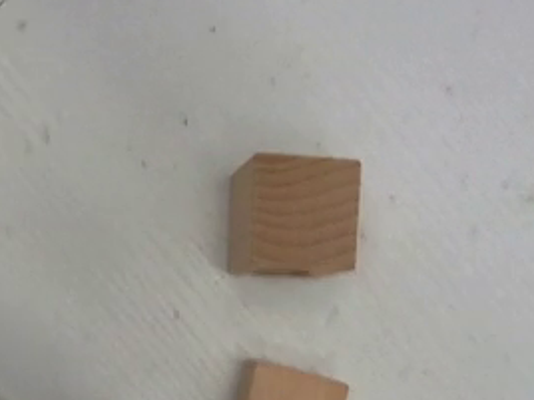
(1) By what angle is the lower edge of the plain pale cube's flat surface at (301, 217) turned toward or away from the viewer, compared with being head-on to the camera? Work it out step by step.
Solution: Normal (right, down, forward): [0.28, -0.13, -0.95]
Result: Toward by 7°
